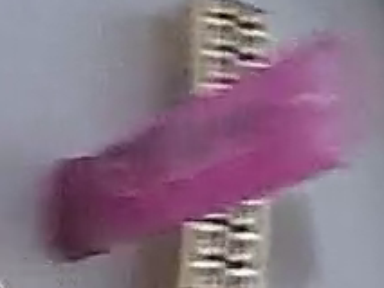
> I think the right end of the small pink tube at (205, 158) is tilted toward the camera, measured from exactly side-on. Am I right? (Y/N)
Y
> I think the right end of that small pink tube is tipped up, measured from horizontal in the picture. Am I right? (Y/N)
Y
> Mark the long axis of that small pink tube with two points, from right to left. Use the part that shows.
(356, 80) and (48, 227)
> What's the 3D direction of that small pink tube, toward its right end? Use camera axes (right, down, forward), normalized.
(0.59, -0.25, -0.76)
